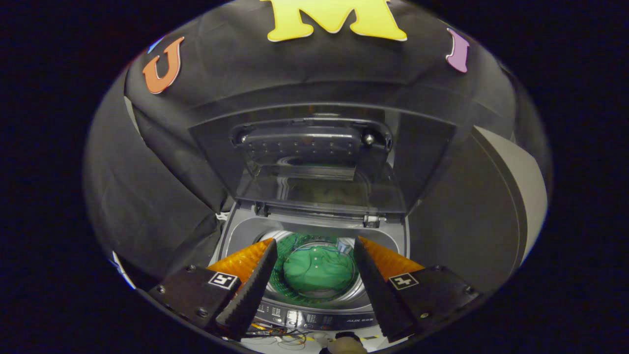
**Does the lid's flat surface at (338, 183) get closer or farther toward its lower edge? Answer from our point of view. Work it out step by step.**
Normal (right, down, forward): [-0.16, 0.70, -0.69]
Result: farther

